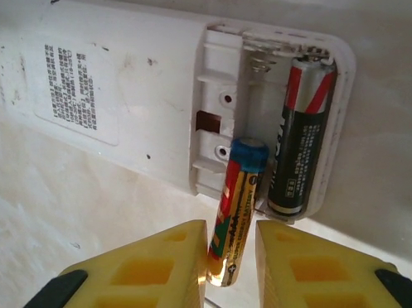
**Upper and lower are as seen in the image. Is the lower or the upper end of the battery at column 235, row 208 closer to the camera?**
upper

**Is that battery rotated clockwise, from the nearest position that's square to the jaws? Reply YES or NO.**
YES

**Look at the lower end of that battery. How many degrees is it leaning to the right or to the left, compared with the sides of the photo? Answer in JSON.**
{"direction": "left", "degrees": 14}

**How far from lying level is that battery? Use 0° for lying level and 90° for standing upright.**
5 degrees

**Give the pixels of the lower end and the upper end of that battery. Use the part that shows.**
column 217, row 285 and column 252, row 138

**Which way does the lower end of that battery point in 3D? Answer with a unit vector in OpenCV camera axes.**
(-0.17, 0.88, 0.44)

